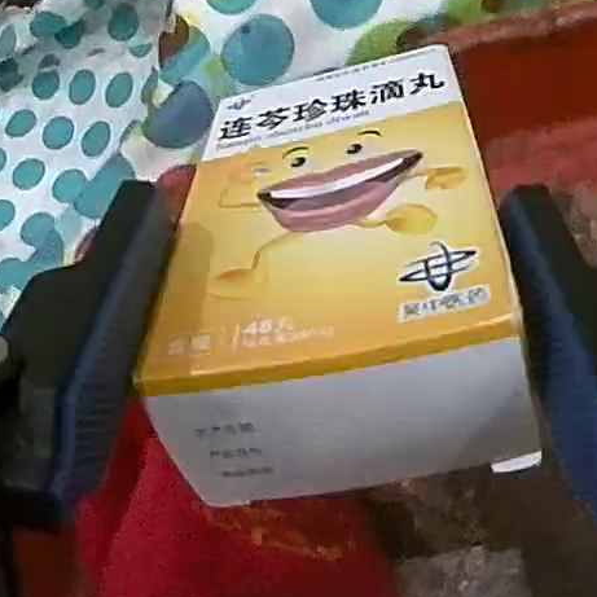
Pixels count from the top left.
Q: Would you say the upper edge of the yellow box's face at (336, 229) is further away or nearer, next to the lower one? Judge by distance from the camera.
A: Further away
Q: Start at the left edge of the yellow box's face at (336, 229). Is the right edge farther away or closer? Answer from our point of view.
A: Closer
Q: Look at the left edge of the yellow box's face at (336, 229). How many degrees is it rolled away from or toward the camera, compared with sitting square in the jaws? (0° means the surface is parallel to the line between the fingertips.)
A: Away by 14 degrees
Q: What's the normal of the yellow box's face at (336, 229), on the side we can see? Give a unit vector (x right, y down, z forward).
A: (-0.26, -0.65, -0.71)
